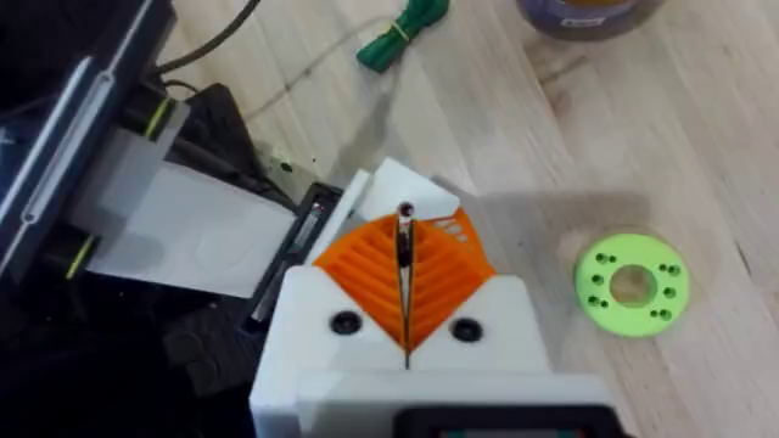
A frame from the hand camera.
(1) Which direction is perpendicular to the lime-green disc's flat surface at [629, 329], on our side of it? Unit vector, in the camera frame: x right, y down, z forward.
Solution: (-0.23, 0.03, -0.97)
